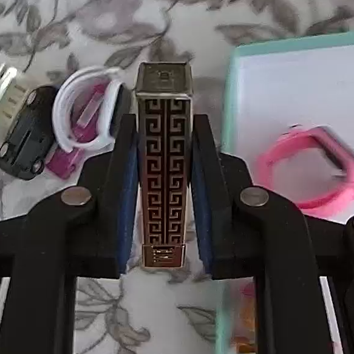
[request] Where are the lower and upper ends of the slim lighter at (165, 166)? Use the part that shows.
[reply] (166, 269) and (163, 62)
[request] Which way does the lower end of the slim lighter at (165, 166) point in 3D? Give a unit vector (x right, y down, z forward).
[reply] [0.00, 0.77, 0.63]
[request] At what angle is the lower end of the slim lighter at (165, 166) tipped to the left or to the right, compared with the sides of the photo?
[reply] right by 1 degree
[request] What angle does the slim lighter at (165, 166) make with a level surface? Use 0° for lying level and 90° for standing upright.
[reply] 43 degrees
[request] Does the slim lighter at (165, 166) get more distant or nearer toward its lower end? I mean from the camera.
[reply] more distant
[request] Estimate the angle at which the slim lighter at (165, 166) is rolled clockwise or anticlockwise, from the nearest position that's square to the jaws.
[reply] anticlockwise by 1 degree
